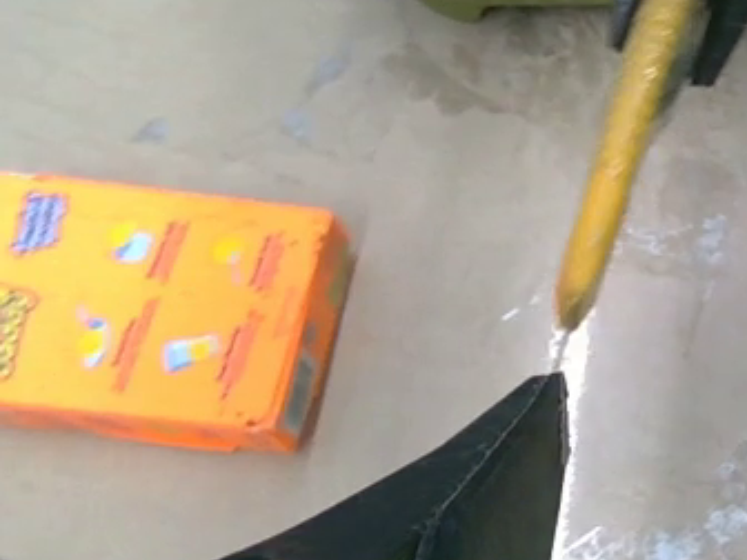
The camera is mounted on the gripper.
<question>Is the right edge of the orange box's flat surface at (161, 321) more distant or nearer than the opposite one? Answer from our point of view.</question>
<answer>Nearer</answer>
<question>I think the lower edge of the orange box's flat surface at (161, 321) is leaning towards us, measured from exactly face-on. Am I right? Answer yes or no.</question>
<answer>Yes</answer>
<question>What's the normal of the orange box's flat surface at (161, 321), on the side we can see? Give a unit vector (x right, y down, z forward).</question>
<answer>[-0.24, -0.40, -0.88]</answer>
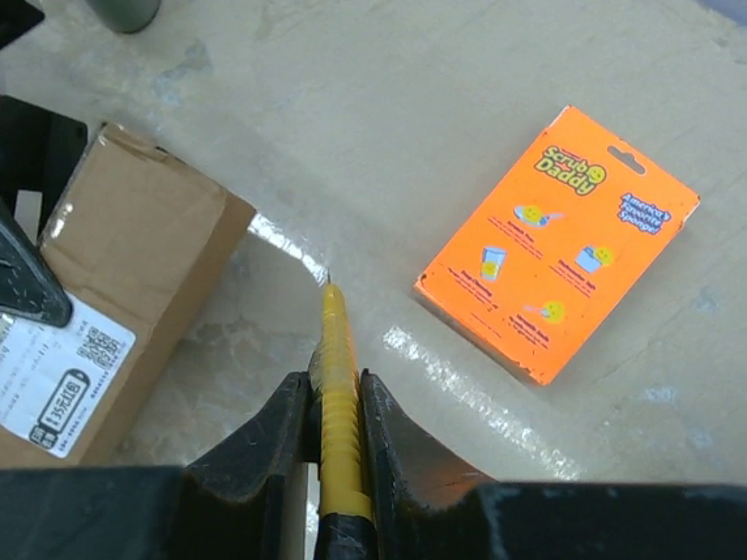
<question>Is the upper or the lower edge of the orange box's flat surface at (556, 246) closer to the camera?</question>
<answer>Lower</answer>
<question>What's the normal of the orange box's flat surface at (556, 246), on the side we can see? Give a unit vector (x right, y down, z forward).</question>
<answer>[-0.06, -0.19, -0.98]</answer>
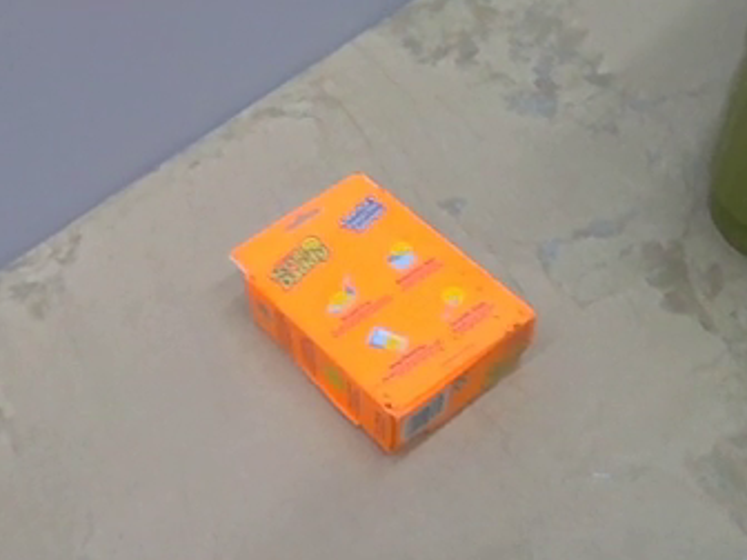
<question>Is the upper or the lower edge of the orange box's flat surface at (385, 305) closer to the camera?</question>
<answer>Lower</answer>
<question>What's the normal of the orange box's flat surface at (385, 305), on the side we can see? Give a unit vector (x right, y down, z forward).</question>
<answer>[-0.03, -0.67, -0.74]</answer>
